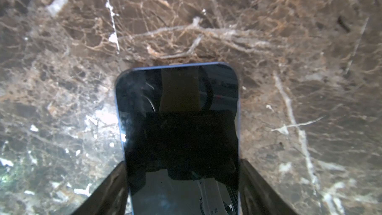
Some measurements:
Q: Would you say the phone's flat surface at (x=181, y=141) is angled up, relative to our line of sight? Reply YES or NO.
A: NO
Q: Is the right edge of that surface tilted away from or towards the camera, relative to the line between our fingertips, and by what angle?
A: 1 degree away.
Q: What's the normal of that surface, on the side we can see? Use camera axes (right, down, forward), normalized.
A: x=0.07, y=0.24, z=-0.97
